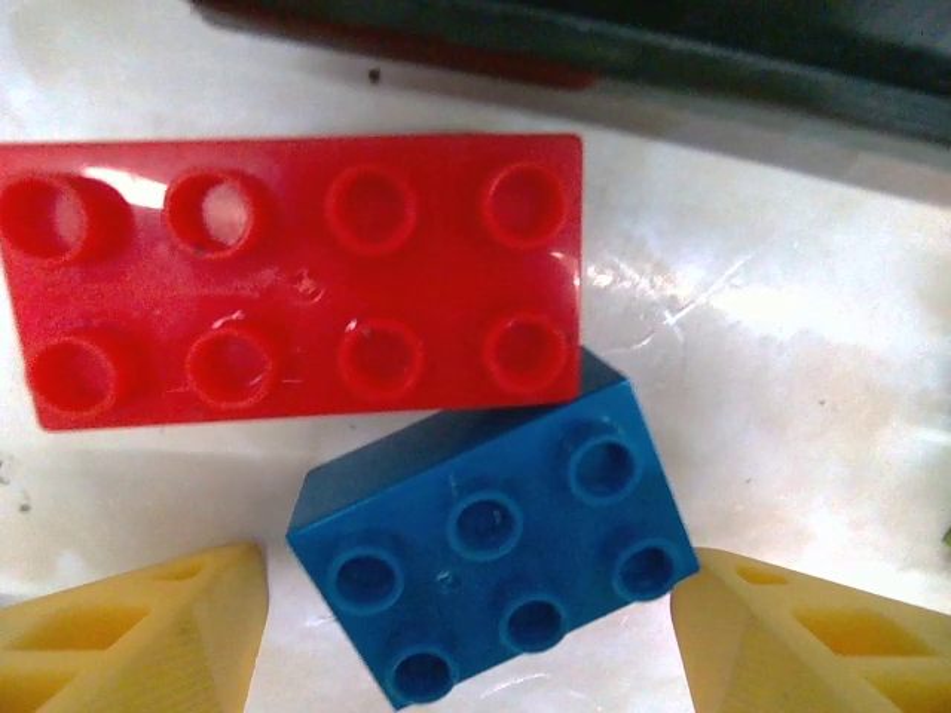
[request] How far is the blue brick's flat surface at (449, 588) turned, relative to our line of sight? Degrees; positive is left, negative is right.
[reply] -5
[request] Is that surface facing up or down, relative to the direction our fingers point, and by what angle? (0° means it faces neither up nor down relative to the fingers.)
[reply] Up by 14°
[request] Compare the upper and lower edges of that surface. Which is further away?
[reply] The lower edge
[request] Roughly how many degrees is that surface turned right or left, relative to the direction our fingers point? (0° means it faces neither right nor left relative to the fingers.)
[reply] Right by 6°
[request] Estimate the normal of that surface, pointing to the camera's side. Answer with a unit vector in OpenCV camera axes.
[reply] x=0.12, y=0.20, z=-0.97
